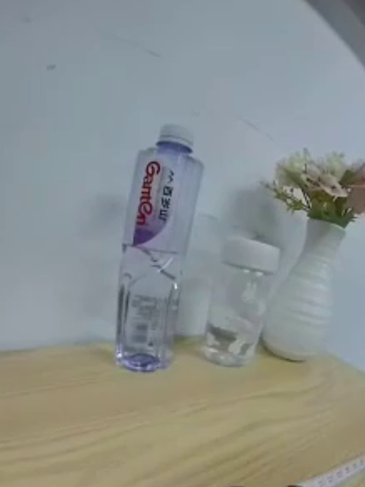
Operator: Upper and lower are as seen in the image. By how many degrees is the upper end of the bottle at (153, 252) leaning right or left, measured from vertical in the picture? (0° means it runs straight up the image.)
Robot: Right by 9°.
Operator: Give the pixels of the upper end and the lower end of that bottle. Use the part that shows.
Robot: (181, 126) and (141, 371)
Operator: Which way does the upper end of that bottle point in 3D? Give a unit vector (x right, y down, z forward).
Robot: (0.19, -0.98, -0.04)
